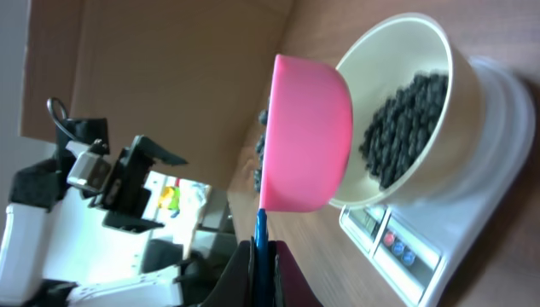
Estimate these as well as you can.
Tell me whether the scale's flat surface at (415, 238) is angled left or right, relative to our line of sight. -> left
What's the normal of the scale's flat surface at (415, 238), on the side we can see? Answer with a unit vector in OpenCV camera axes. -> x=-0.93, y=-0.16, z=-0.32
